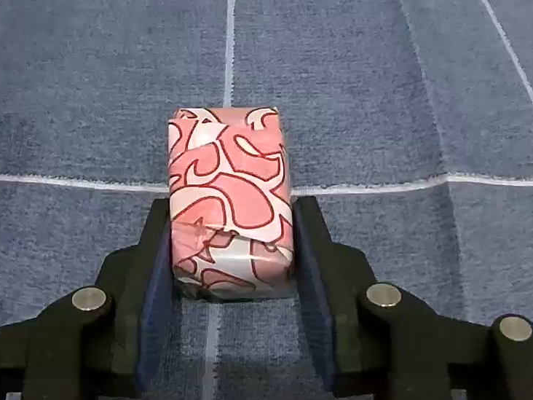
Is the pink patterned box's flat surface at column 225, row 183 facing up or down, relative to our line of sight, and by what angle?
25° up.
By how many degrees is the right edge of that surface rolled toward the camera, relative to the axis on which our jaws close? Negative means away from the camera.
-1
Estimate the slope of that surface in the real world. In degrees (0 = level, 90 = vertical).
5°.
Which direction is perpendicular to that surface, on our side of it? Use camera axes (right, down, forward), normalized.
x=0.09, y=-0.39, z=-0.92
